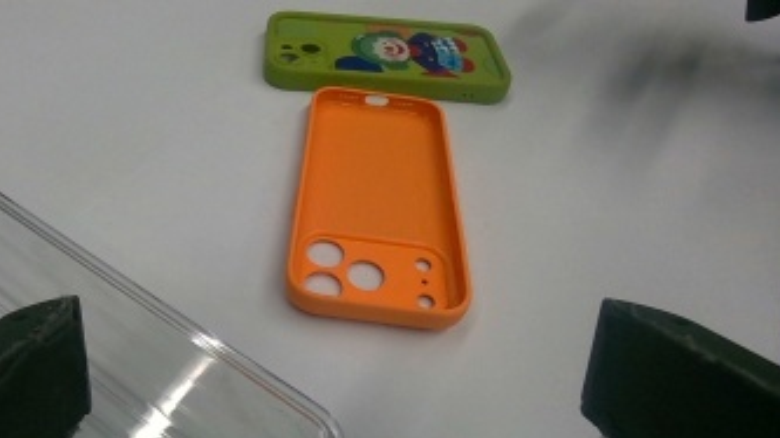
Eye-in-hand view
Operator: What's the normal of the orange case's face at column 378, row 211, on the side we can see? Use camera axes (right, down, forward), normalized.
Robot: x=0.21, y=-0.69, z=-0.69
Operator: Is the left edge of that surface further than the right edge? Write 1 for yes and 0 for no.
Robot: 0
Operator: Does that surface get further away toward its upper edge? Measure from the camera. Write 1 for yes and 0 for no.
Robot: 1
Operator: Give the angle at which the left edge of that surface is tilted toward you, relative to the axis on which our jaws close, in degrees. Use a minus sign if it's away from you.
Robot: 4
